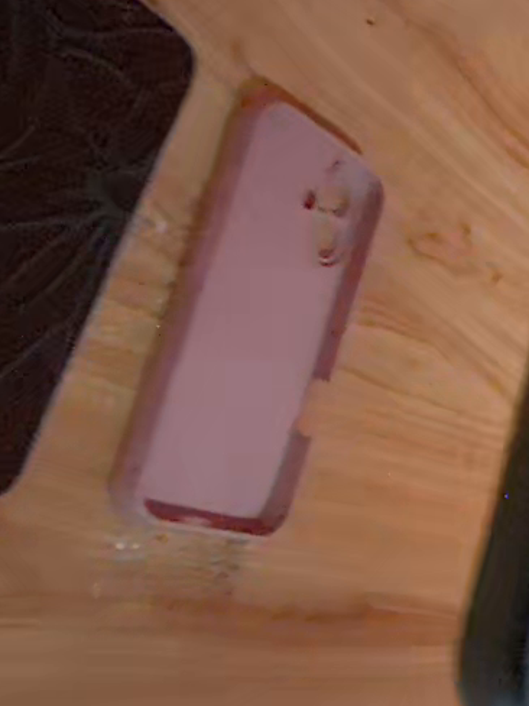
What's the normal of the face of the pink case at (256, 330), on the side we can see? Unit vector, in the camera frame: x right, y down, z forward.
[0.78, 0.13, -0.62]
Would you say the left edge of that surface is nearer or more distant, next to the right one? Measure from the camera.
nearer
